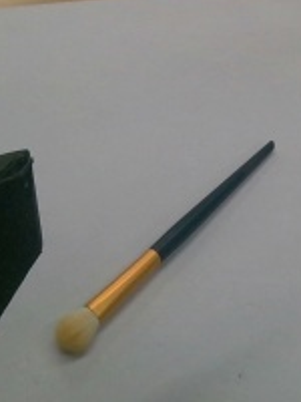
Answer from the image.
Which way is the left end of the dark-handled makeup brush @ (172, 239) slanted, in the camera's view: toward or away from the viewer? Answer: Toward.
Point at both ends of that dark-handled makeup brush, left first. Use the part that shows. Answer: (60, 347) and (273, 143)
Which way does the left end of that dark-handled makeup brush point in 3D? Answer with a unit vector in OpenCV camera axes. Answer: x=-0.62, y=0.50, z=-0.60
